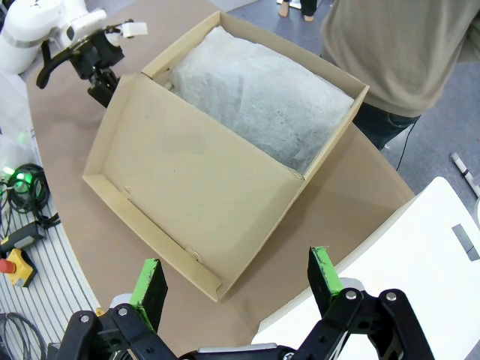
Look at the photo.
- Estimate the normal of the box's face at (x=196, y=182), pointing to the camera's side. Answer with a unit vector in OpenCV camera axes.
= (-0.38, 0.15, -0.91)
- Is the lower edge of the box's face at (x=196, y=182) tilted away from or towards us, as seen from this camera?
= Away.
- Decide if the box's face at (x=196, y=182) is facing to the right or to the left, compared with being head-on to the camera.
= Left.
